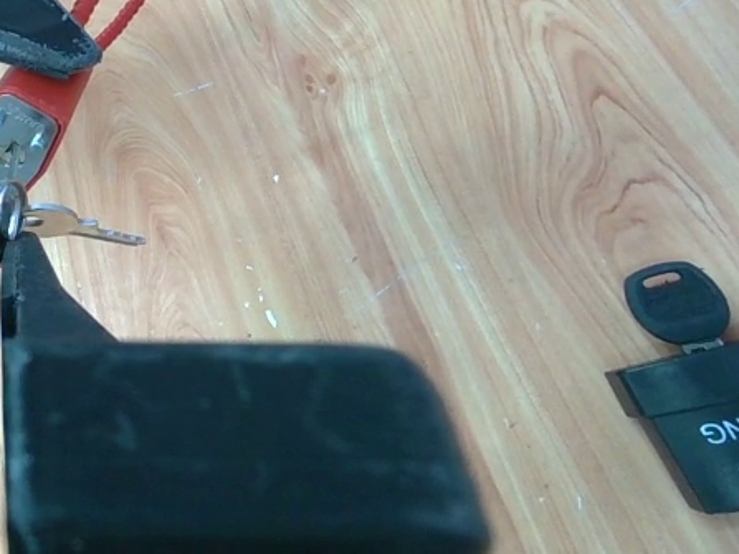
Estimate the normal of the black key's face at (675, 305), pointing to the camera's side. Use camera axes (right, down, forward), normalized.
(-0.10, -0.20, -0.97)

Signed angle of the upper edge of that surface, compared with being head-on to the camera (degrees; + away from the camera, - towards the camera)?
11

